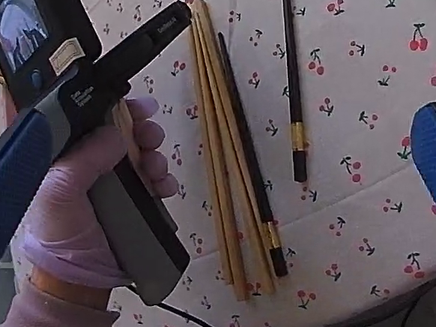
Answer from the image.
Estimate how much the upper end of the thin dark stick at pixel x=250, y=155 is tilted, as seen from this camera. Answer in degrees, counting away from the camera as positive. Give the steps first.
Ends: upper x=218, y=32; lower x=283, y=277
Axis, lower to upper (right, down, forward): [-0.22, -0.95, 0.21]
Result: 13
